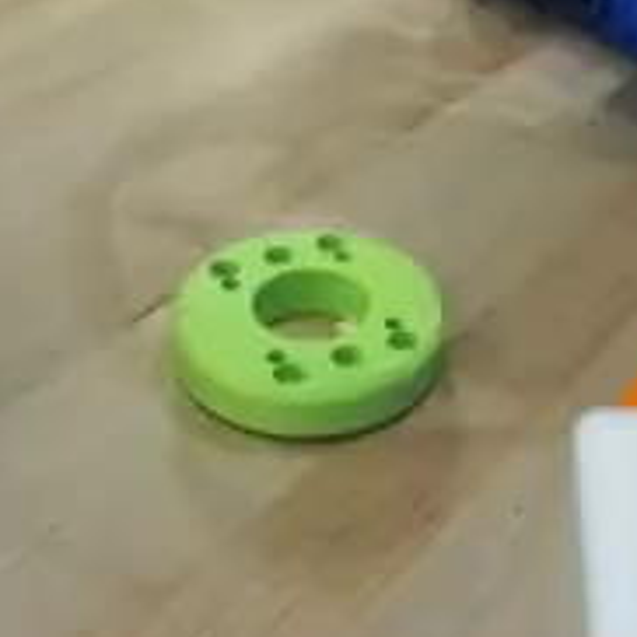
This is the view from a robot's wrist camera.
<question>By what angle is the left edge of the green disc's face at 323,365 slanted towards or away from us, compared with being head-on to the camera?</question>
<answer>away by 2°</answer>
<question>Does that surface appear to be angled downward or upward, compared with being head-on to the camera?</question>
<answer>up</answer>
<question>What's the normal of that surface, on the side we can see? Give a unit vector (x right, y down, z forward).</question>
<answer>x=-0.02, y=-0.77, z=-0.64</answer>
